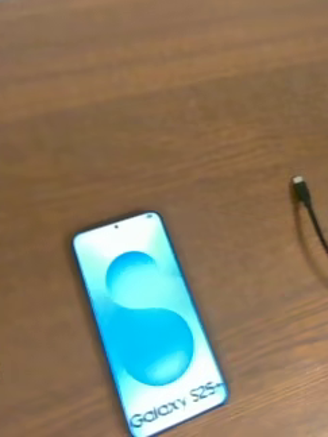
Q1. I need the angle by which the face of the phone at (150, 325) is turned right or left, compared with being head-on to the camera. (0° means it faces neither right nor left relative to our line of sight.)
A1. Right by 3°

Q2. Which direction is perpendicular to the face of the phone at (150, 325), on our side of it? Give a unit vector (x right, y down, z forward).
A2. [0.08, -0.34, -0.94]

